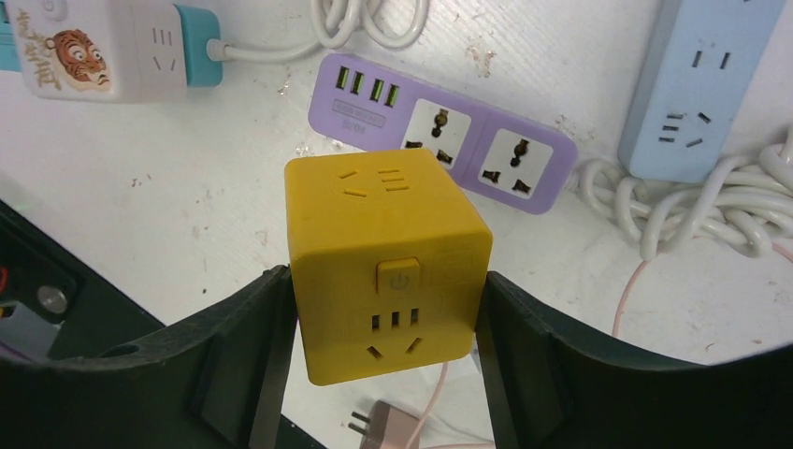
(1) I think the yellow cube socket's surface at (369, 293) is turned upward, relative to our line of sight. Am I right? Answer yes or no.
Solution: No
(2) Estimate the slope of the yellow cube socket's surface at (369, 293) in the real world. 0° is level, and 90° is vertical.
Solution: 24 degrees
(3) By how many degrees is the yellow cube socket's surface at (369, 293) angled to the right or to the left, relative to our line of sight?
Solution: Right by 12 degrees
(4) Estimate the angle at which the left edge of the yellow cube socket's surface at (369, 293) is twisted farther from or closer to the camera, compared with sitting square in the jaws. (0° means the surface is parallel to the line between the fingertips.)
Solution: Closer by 12 degrees
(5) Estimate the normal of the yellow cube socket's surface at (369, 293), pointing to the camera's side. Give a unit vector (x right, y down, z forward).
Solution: [0.21, 0.50, -0.84]
